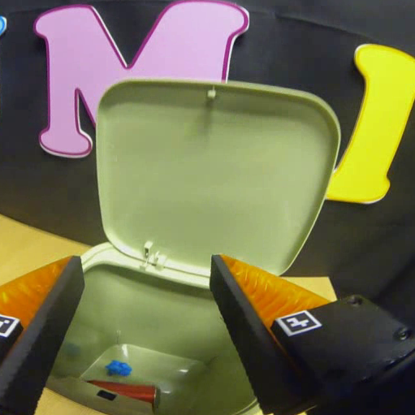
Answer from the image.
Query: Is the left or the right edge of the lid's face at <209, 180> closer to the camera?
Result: Right.
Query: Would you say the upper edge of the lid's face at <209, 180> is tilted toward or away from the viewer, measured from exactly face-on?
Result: Toward.
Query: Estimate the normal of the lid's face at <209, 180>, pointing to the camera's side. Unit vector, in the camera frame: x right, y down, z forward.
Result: (-0.18, 0.47, -0.86)
